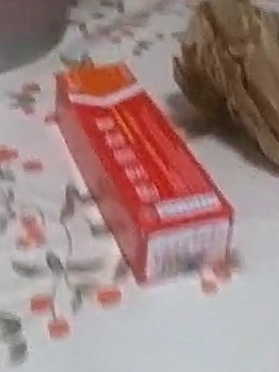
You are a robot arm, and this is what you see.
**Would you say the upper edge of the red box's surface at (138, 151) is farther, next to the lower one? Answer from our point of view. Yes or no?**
yes

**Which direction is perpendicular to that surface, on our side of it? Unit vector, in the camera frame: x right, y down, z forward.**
(0.01, -0.79, -0.61)

